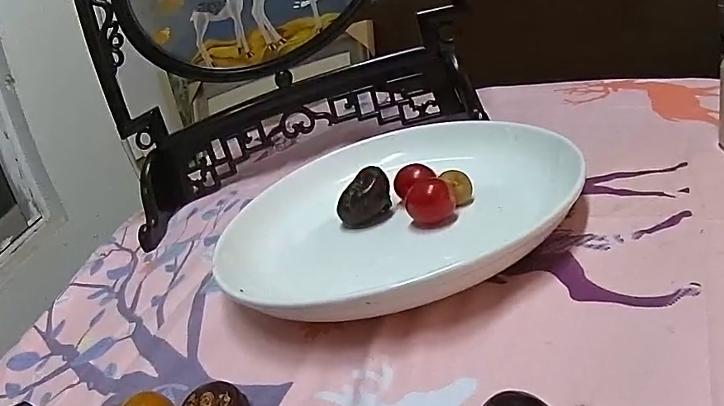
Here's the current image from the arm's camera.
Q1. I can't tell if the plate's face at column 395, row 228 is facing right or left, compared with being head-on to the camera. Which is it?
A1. Left

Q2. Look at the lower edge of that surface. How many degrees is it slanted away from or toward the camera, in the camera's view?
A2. Toward by 60 degrees

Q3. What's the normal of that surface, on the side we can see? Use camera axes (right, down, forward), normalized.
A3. x=-0.30, y=-0.86, z=-0.42

